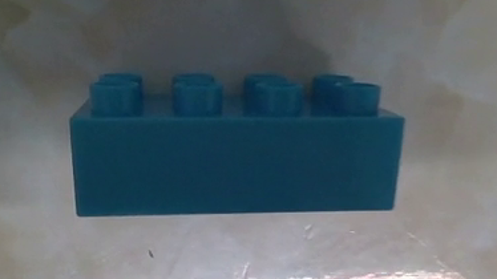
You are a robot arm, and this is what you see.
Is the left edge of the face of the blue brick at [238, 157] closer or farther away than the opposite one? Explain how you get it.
Normal (right, down, forward): (0.16, 0.18, -0.97)
Result: closer
